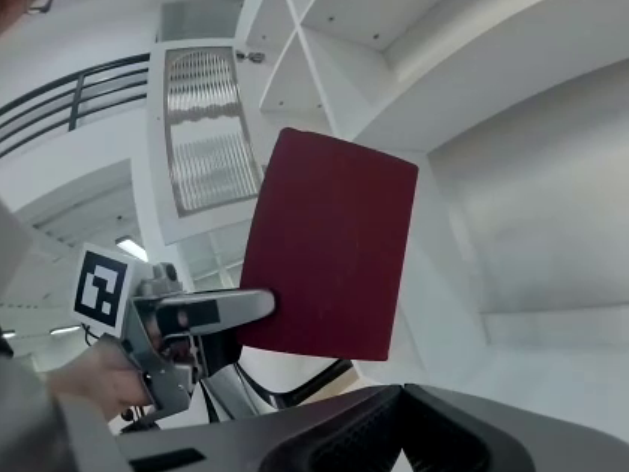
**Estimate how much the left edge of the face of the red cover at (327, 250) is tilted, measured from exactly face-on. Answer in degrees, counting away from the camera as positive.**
7

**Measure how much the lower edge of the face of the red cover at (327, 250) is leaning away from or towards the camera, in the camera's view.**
2° towards the camera.

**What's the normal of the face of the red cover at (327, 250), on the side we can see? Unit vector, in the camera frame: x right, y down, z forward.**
[-0.18, -0.10, -0.98]

